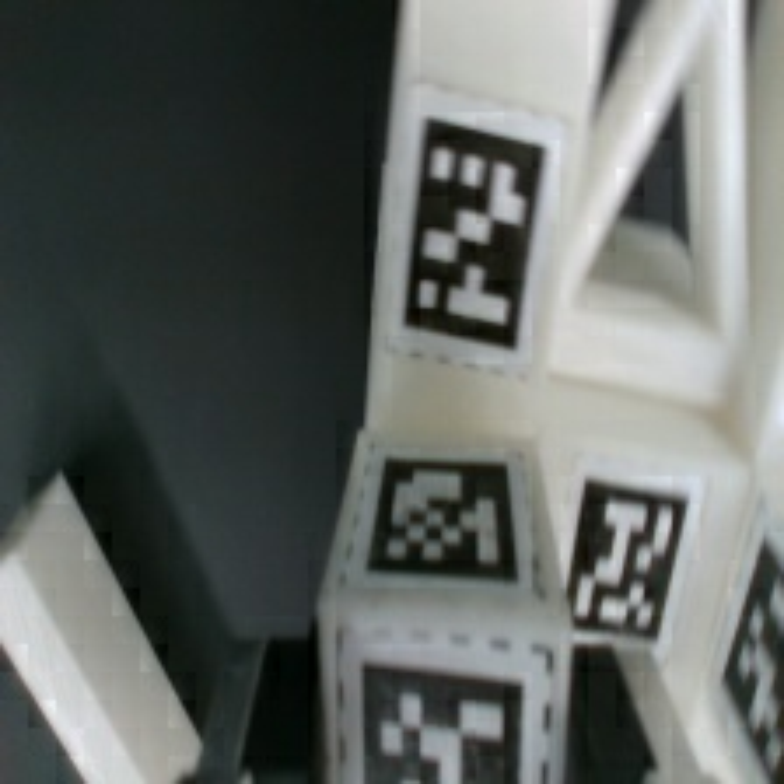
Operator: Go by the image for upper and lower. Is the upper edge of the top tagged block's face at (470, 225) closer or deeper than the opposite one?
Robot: Closer
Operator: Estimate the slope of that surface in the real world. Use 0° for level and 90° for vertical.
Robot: 4 degrees
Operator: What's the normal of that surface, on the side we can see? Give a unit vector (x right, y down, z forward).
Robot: x=0.02, y=0.38, z=-0.92
